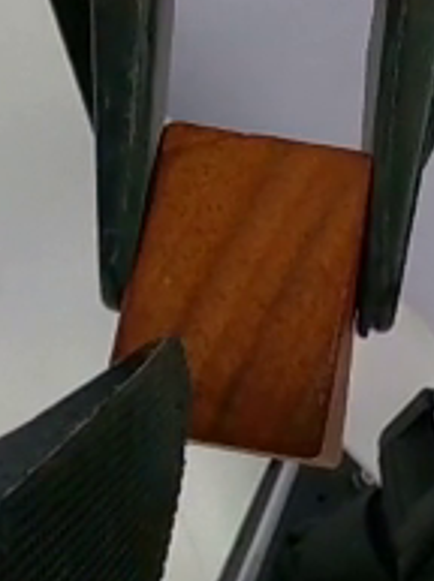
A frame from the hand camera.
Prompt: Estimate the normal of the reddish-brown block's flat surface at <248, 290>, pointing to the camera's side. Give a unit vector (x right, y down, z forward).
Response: x=-0.15, y=-0.19, z=-0.97

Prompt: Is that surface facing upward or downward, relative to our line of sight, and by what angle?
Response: 11 deg up

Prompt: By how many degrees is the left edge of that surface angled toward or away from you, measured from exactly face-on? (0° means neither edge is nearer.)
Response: 8 deg away

